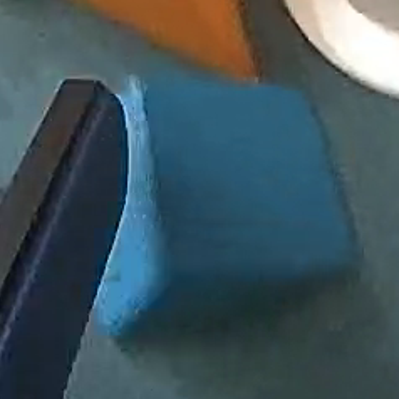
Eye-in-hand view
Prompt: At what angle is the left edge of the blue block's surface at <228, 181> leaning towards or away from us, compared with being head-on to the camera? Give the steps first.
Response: Normal (right, down, forward): (0.38, -0.39, -0.84)
Result: 26 degrees towards.

